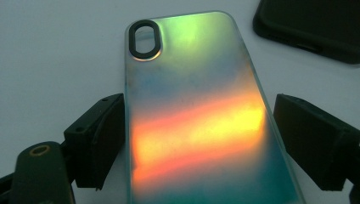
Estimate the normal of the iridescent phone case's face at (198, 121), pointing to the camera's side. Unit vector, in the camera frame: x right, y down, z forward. [-0.01, -0.42, -0.91]
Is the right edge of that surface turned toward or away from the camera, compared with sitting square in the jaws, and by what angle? 0 deg
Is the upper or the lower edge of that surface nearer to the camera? the lower edge
